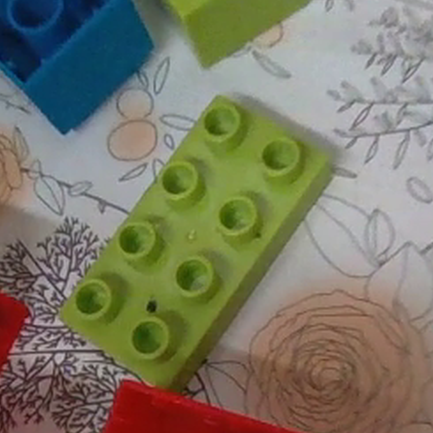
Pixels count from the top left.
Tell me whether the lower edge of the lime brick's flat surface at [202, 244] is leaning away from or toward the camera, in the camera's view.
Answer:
Toward the camera.
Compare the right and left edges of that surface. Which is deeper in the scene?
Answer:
The left edge.
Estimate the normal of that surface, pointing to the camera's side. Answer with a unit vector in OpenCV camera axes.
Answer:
x=-0.23, y=-0.39, z=-0.89
